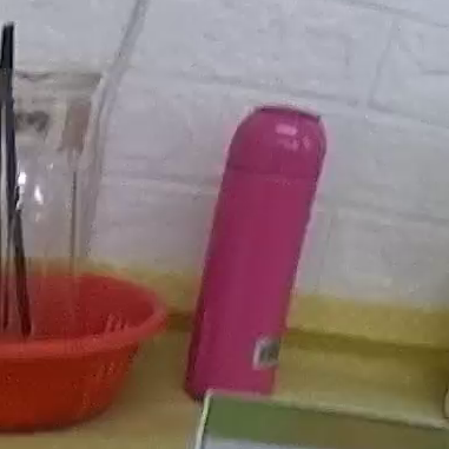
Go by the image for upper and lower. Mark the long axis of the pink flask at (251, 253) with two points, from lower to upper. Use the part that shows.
(225, 401) and (287, 107)
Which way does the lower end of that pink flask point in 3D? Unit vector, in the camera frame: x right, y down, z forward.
[-0.16, 0.98, 0.12]
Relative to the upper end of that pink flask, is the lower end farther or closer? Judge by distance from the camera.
farther
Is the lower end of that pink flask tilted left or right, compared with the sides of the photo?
left
